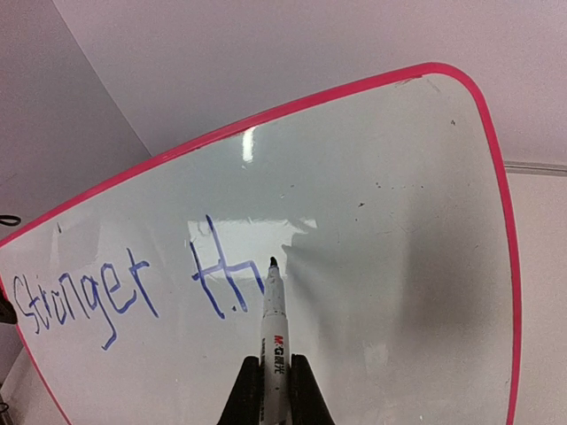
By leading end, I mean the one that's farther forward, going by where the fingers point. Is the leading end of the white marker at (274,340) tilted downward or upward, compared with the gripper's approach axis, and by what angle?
4° down.
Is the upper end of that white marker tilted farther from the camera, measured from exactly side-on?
Yes.
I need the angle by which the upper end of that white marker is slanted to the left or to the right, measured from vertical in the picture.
1° left.
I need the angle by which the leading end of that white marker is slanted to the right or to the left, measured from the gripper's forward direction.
1° left.
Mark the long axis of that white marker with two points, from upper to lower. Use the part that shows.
(273,257) and (276,424)
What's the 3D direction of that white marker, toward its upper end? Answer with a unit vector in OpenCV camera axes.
x=-0.04, y=-0.38, z=0.93
